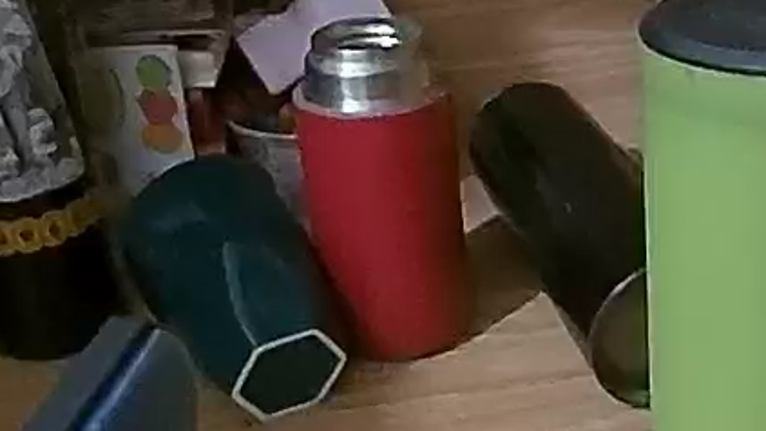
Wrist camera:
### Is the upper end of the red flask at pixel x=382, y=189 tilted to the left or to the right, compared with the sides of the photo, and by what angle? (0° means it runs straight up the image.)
11 degrees left

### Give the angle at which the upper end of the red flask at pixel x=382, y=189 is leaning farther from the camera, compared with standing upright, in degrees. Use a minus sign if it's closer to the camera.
4

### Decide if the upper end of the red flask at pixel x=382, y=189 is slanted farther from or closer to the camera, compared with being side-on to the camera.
Closer

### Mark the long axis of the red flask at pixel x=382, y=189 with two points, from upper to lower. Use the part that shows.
x=350, y=18 and x=418, y=359

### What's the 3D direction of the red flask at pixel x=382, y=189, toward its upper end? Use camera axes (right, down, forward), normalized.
x=-0.18, y=-0.91, z=-0.37

